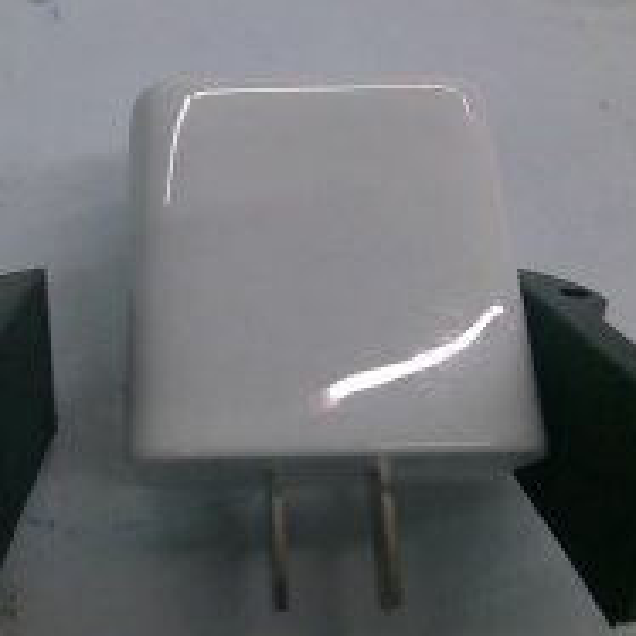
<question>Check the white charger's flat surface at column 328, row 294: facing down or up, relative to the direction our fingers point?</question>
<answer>up</answer>
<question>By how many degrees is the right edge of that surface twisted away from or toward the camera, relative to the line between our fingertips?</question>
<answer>0°</answer>
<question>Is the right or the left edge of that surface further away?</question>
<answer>the right edge</answer>
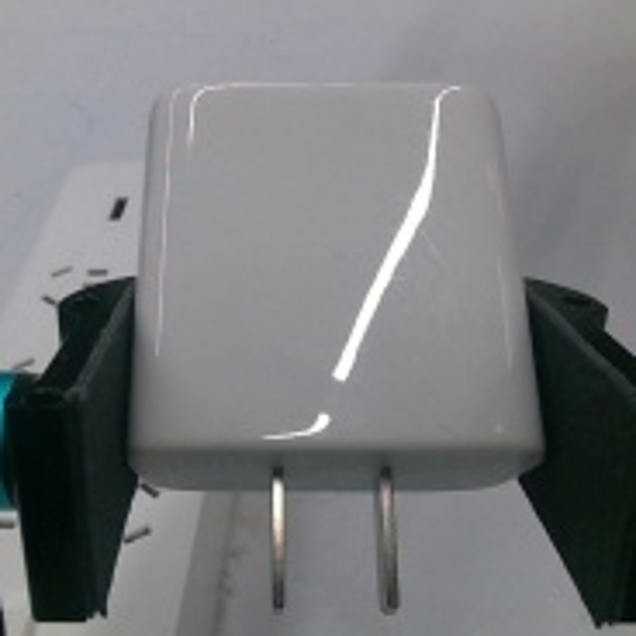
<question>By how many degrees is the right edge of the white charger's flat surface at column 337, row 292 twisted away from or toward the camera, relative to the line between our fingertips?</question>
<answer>toward the camera by 4°</answer>
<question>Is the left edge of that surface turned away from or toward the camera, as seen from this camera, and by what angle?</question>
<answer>toward the camera by 2°</answer>
